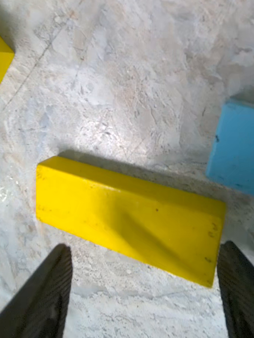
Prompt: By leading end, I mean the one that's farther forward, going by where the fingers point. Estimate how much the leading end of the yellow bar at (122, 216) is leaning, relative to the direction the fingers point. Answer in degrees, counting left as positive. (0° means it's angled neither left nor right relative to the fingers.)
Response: 69

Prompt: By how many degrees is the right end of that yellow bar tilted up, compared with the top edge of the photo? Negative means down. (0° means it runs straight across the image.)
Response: -20

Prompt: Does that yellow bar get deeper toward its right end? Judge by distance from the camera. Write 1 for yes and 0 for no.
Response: 0

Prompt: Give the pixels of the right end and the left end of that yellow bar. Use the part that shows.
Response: (219, 251) and (30, 182)

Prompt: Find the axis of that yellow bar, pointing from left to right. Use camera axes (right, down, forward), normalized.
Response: x=0.92, y=0.26, z=-0.29

